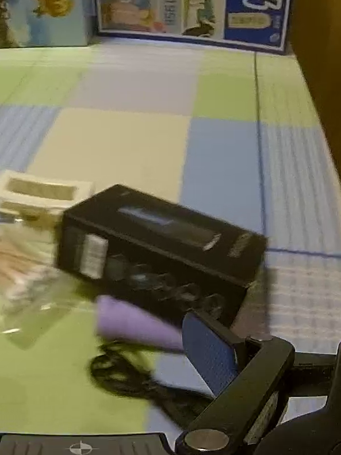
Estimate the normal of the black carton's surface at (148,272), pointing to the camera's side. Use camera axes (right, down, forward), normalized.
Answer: (-0.34, 0.25, -0.91)
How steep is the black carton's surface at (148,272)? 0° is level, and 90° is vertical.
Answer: 60 degrees
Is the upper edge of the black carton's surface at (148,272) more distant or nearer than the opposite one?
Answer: nearer
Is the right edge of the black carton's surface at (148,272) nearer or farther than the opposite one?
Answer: nearer
